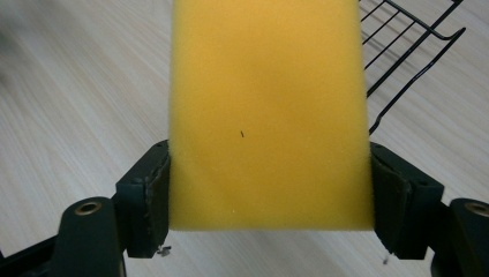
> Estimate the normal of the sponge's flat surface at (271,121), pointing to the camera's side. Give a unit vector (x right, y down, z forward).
(-0.01, -0.09, -1.00)
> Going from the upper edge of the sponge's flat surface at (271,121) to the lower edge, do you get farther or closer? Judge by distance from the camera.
closer
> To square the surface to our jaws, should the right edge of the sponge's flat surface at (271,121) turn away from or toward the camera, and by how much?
turn it 1° away from the camera
